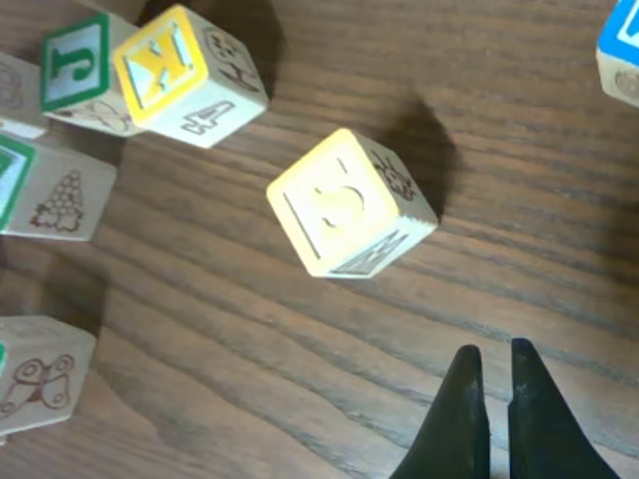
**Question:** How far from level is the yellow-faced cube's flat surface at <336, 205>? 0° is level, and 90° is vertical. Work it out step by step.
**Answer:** Normal (right, down, forward): x=-0.52, y=-0.09, z=-0.85
Up: x=-0.53, y=-0.10, z=-0.84
Result: 0 degrees

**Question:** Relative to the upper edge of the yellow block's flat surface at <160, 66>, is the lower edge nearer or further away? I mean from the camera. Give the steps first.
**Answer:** Normal (right, down, forward): x=-0.53, y=-0.09, z=-0.84
Result: Nearer

